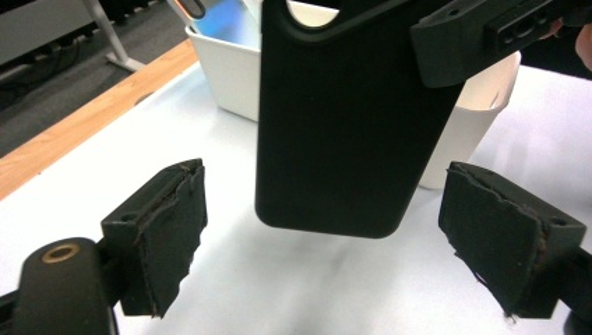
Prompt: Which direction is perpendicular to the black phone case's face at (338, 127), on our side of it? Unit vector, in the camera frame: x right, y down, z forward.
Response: (-0.09, 0.60, -0.79)

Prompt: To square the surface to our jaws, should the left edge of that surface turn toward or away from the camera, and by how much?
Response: Turn it 5° toward the camera.

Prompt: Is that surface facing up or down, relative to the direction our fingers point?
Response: Down.

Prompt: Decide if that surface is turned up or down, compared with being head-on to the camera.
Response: Down.

